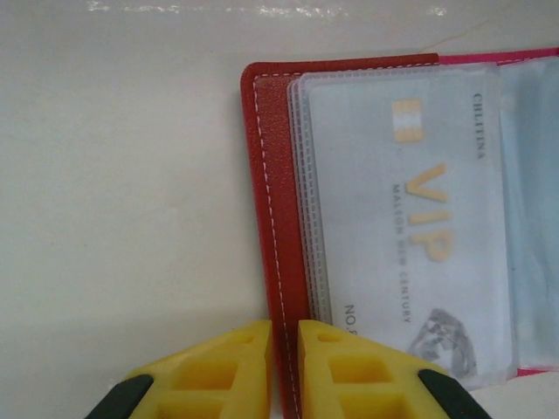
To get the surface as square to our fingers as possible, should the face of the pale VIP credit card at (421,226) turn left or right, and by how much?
Turn it 6 degrees left.
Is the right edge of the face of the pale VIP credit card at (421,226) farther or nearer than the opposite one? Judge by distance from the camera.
Farther.
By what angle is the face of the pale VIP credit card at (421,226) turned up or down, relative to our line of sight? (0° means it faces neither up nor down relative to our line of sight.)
8 degrees down.
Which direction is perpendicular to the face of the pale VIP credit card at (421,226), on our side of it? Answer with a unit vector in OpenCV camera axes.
[0.08, 0.07, -0.99]
